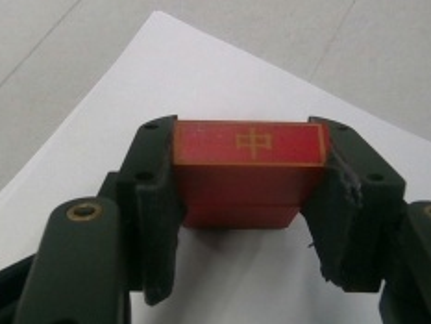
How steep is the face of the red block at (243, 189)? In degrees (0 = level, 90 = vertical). 73°.
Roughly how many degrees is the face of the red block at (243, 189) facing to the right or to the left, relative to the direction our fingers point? 2° right.
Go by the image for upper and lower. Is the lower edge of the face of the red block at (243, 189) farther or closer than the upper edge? Farther.
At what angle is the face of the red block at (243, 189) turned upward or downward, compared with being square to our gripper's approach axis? 33° down.
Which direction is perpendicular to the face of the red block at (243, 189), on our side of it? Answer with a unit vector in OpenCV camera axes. (0.04, 0.72, -0.69)
